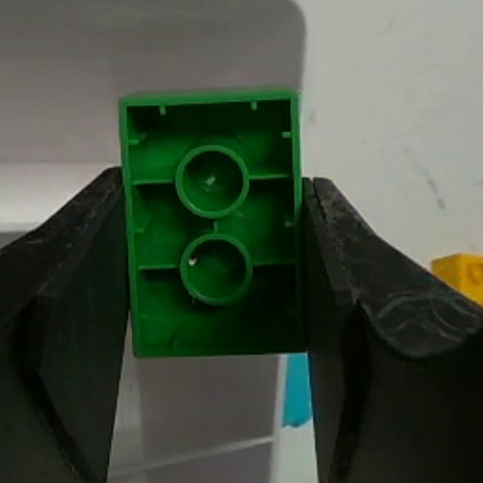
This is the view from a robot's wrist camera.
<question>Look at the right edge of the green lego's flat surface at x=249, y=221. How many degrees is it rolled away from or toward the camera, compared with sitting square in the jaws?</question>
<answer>0 degrees</answer>
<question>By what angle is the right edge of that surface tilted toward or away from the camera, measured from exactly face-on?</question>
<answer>toward by 1 degree</answer>
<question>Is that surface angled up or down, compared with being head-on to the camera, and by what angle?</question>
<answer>down by 4 degrees</answer>
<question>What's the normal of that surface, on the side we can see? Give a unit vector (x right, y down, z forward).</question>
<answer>[-0.02, 0.09, -1.00]</answer>
